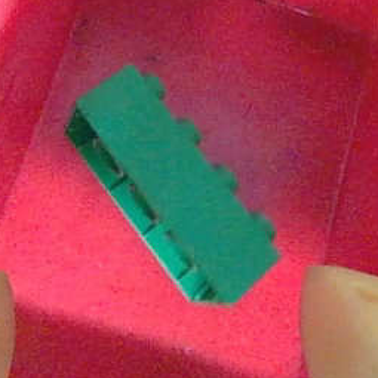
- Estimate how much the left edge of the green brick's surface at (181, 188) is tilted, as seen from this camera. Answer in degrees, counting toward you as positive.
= 7
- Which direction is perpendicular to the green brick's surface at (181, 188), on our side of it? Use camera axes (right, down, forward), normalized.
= x=0.14, y=-0.10, z=-0.99
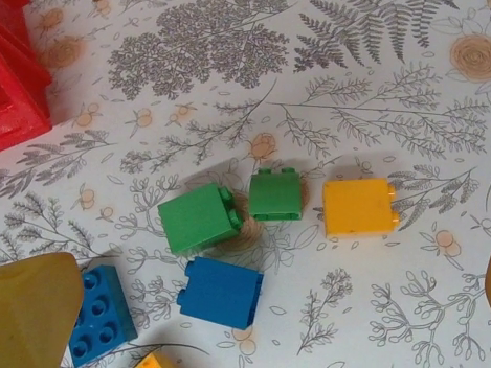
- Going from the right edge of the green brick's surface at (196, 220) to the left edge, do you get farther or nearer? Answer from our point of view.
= Farther
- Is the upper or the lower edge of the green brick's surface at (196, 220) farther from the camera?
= Upper
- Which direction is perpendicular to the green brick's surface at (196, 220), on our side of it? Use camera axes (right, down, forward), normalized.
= x=-0.15, y=-0.21, z=-0.97
